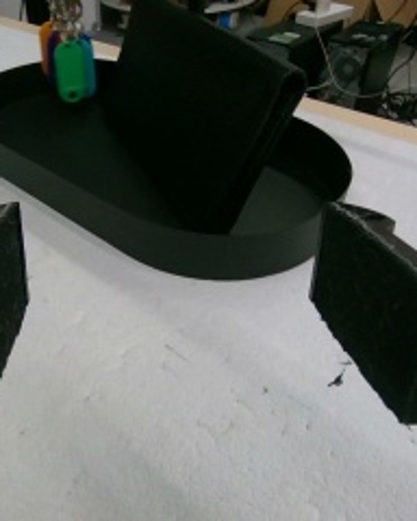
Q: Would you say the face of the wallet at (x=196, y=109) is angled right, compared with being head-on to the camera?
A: no
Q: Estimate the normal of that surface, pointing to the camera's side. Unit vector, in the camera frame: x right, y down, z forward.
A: x=-0.79, y=-0.03, z=-0.61
